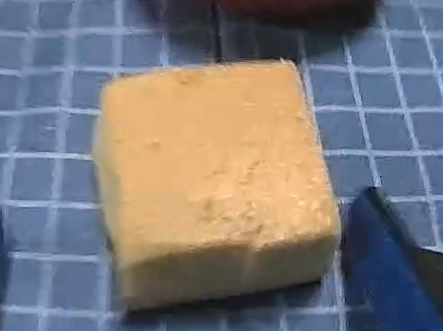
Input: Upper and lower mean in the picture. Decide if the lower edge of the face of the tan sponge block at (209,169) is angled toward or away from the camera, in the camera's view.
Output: Toward the camera
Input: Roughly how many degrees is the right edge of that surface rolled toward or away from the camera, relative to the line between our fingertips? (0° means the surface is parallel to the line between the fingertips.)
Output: 0°
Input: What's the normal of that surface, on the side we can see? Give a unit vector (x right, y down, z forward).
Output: [0.07, -0.46, -0.88]
